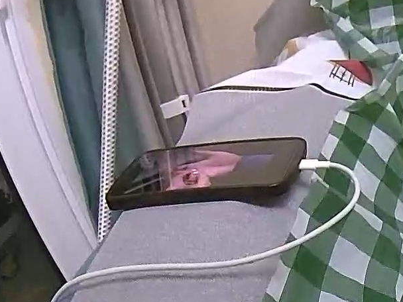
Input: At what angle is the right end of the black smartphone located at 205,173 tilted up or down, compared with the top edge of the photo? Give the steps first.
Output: Ends: right 306,165; left 105,188
Result: 7° up.
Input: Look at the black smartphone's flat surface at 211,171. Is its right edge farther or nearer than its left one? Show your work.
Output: Normal (right, down, forward): (-0.23, -0.88, -0.42)
Result: Nearer.
